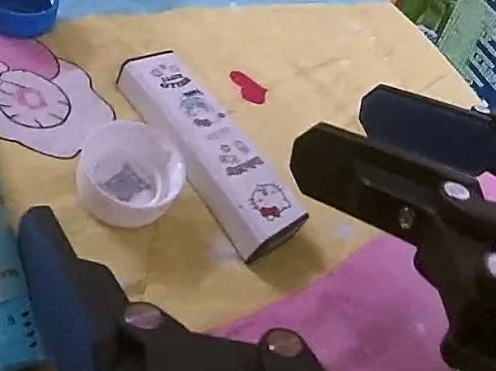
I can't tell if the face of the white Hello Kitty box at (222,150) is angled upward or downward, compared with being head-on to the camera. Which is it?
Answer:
upward
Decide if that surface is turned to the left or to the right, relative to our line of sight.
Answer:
to the right
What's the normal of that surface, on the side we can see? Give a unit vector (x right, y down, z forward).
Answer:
x=0.45, y=-0.61, z=-0.66
